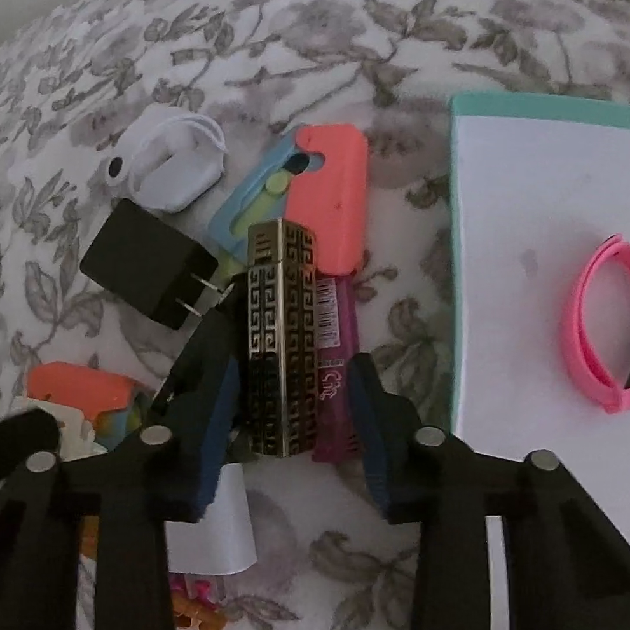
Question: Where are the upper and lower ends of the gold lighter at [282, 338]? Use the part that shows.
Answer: [282, 219] and [281, 456]

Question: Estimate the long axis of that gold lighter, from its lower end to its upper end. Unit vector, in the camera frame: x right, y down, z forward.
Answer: x=-0.01, y=-1.00, z=0.06

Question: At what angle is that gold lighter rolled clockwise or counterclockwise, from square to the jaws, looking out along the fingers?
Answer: 0 degrees

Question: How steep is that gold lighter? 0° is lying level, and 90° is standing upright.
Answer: 12 degrees

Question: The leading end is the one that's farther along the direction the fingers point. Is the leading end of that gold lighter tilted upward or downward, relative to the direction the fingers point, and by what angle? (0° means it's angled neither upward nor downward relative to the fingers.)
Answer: Up by 64 degrees

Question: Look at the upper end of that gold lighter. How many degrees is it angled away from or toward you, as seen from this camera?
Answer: 0 degrees

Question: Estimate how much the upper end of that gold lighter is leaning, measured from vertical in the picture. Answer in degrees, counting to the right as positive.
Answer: 0

